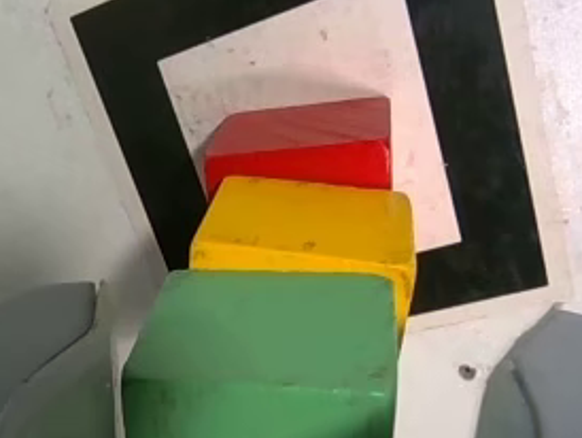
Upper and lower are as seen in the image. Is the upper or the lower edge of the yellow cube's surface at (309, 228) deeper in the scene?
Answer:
the upper edge
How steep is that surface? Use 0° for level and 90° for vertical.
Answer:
88 deg
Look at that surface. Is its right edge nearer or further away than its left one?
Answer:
further away
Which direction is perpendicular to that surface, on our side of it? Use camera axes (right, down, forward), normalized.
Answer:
[0.08, -0.92, -0.39]
